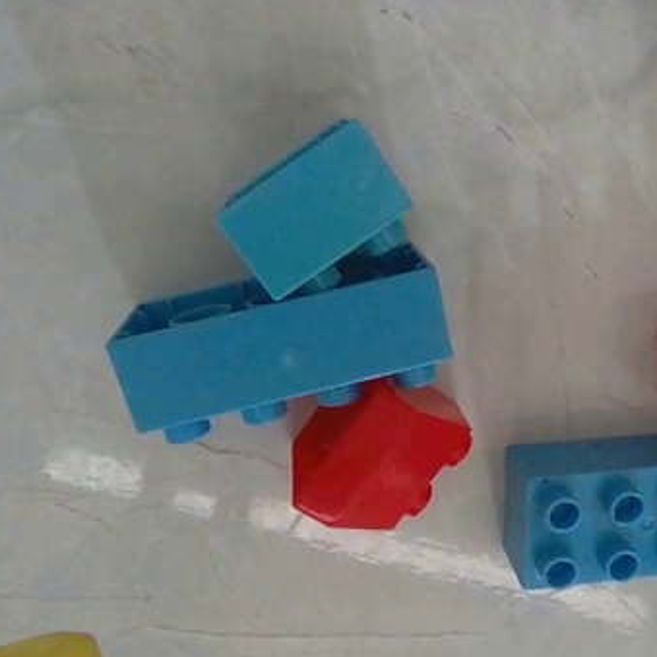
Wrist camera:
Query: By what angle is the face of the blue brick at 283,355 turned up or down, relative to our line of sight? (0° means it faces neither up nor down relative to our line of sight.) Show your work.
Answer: Normal (right, down, forward): x=0.03, y=0.24, z=-0.97
Result: 16° down
